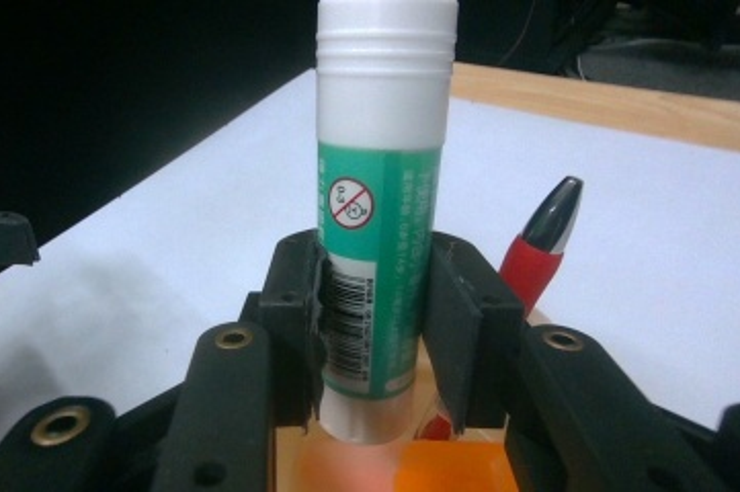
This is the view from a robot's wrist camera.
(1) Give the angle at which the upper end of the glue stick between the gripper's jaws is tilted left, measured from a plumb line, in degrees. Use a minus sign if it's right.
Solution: -15
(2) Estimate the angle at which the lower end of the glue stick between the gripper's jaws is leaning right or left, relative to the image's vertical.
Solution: Left by 4 degrees
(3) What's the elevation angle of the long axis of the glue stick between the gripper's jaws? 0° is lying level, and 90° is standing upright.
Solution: 63 degrees
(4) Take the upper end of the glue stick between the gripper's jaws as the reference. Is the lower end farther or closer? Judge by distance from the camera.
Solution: Farther
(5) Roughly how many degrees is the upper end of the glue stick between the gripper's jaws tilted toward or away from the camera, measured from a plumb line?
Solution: Away from the camera by 24 degrees
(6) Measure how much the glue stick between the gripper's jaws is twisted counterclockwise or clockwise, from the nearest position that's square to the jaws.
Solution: Clockwise by 1 degree
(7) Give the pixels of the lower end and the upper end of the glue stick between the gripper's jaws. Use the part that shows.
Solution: 361,442 and 390,0
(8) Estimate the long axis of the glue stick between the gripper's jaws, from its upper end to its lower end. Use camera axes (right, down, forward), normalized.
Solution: [-0.06, 0.93, 0.35]
